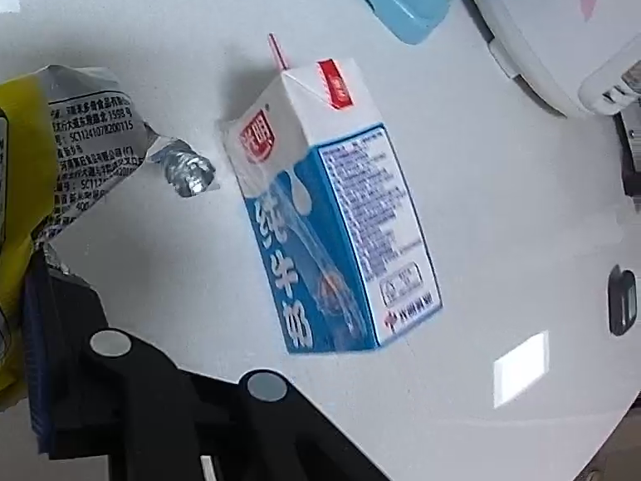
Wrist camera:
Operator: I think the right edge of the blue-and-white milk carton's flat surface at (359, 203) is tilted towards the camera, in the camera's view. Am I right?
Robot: no
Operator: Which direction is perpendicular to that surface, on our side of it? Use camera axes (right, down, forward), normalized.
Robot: [0.54, -0.21, -0.81]
